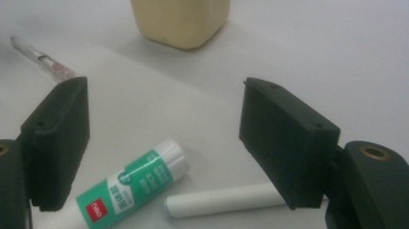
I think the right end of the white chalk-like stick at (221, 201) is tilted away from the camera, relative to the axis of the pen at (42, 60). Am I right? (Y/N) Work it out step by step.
Ends: right (282, 193); left (165, 209)
Axis, left to right (right, down, forward): [0.97, -0.16, 0.17]
Other ends: right (73, 81); left (10, 38)
Other axis, left to right: [0.82, 0.44, -0.37]
Result: Y
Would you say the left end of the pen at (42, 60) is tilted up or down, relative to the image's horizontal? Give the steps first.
Ends: left (10, 38); right (73, 81)
Result: Up.
